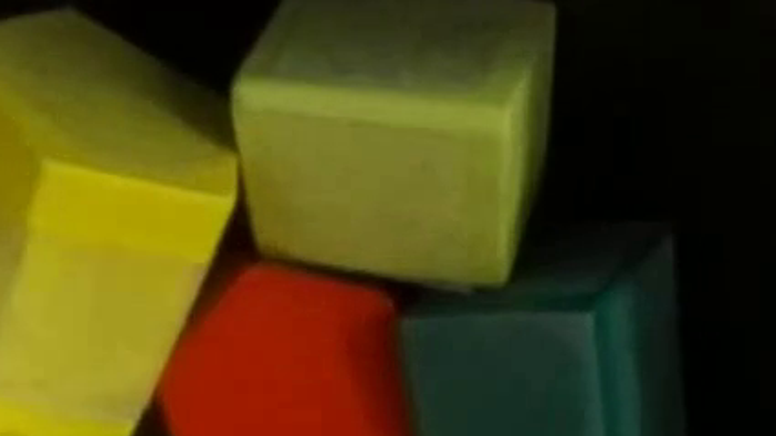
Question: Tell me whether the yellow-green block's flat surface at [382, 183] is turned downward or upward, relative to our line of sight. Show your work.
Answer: Normal (right, down, forward): [-0.26, 0.56, -0.79]
Result: downward

